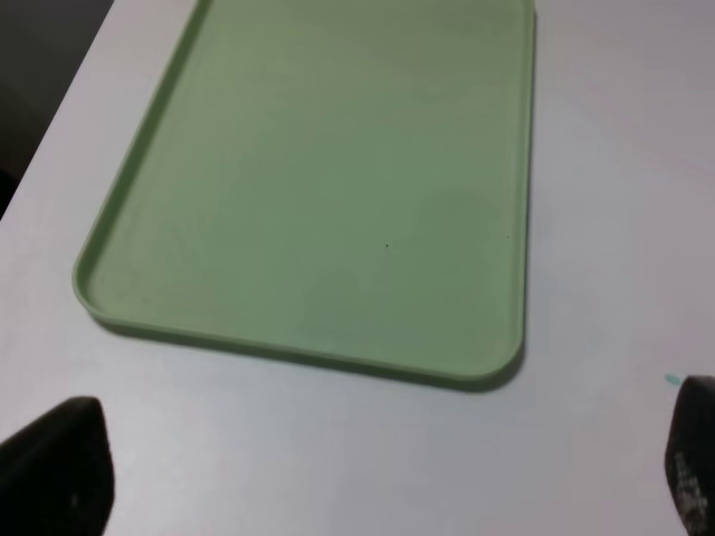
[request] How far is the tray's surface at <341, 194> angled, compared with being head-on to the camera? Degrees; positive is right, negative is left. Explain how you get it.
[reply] Normal (right, down, forward): (0.04, -0.54, -0.84)
Result: 2
